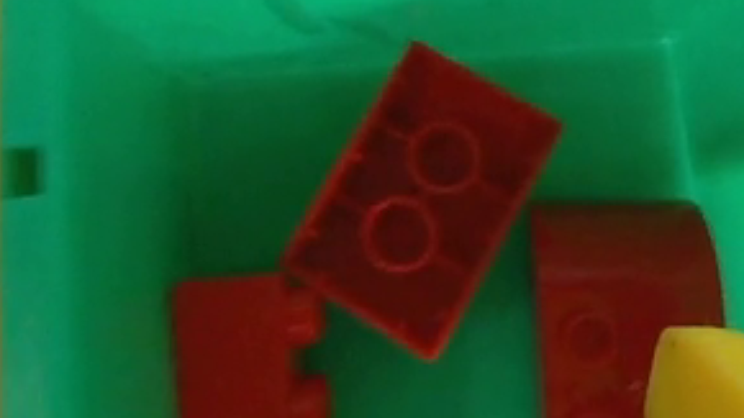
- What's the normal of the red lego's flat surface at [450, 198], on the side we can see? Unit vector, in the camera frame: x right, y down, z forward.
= x=0.04, y=0.06, z=-1.00
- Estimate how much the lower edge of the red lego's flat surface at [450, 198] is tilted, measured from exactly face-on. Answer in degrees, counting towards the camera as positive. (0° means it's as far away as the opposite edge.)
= -3
